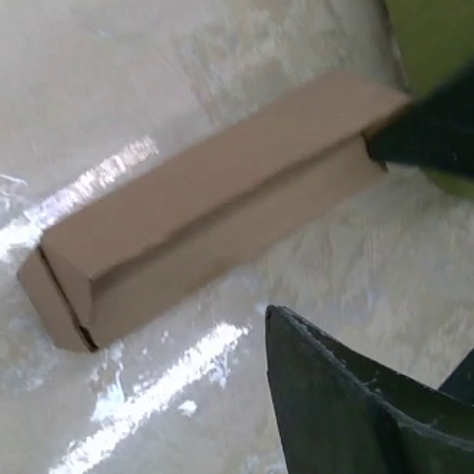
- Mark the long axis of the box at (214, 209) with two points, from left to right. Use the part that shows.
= (40, 318) and (403, 91)
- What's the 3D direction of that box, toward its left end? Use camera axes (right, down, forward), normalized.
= [-0.74, 0.50, -0.45]
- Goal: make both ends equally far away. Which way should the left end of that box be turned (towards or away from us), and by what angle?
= Turn it away from us by 30 degrees.
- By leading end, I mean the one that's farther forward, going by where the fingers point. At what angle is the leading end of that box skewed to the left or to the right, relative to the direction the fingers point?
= Right by 54 degrees.
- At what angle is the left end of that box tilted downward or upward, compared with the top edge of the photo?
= Down by 32 degrees.
